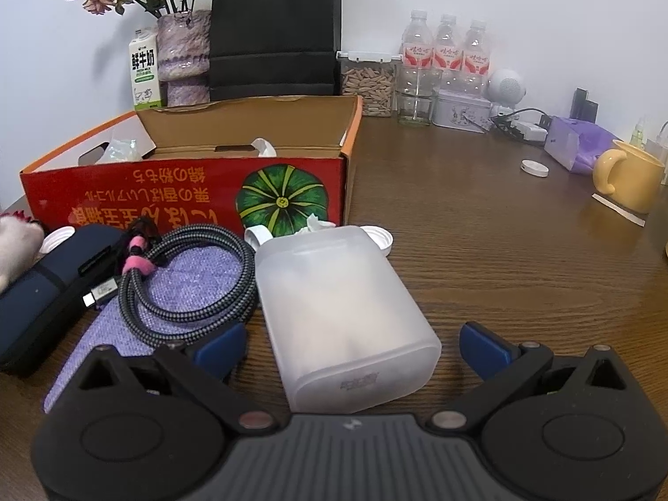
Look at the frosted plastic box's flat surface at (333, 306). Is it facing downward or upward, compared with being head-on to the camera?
Up
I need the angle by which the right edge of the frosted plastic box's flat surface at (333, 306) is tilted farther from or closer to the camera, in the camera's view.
3 deg closer
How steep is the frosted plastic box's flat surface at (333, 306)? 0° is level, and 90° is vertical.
3 deg
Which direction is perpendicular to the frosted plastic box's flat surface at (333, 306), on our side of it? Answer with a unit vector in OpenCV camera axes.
x=-0.03, y=-0.80, z=-0.61
